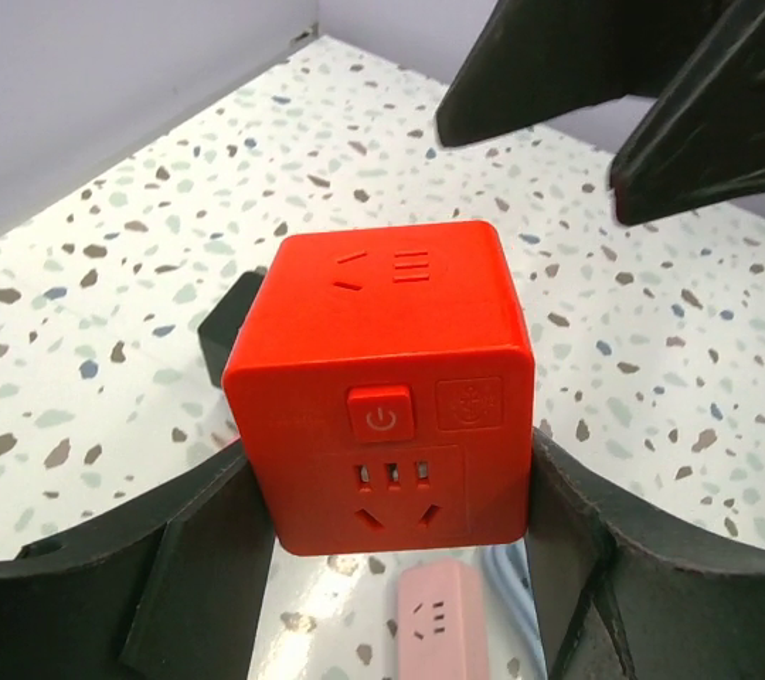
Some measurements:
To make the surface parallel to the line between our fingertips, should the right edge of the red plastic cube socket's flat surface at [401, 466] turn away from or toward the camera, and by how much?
Turn it 1° toward the camera.

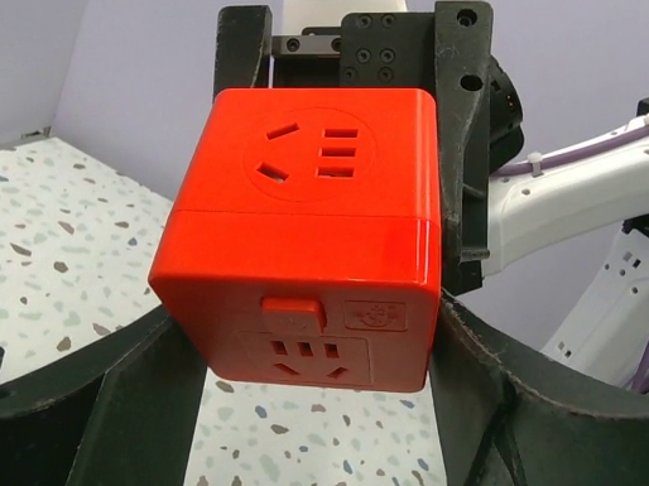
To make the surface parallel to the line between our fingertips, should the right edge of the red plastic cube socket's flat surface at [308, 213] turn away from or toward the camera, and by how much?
Turn it 6° away from the camera.

